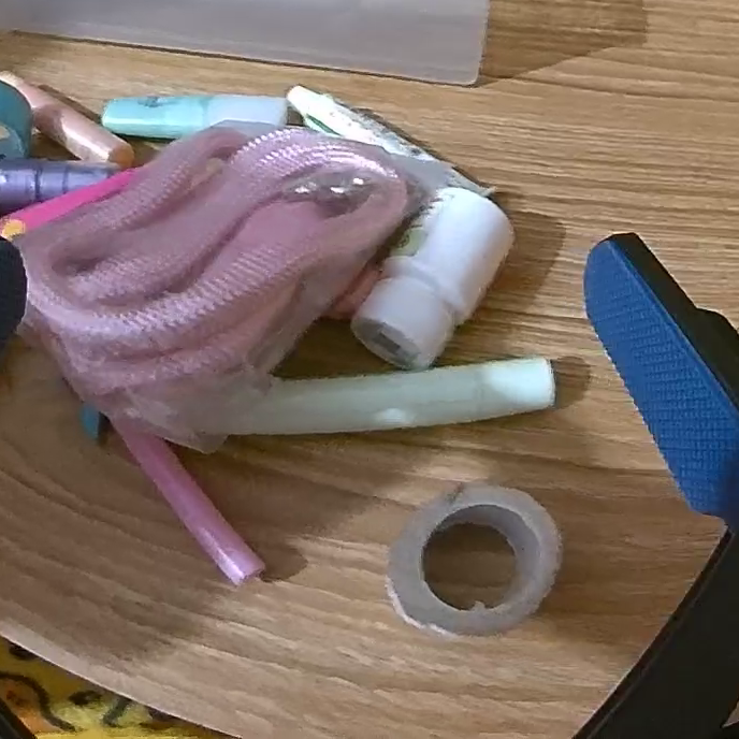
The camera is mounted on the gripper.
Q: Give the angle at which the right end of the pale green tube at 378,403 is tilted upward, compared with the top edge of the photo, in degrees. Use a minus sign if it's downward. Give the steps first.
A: Ends: right 554,377; left 200,413
Result: 6
